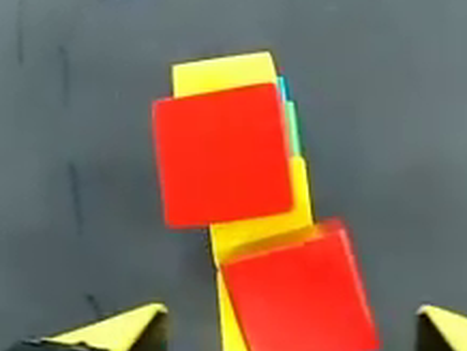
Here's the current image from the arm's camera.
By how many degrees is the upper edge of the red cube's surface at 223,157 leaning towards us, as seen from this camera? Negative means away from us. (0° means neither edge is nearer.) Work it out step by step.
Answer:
Normal (right, down, forward): (-0.12, -0.03, -0.99)
Result: -4
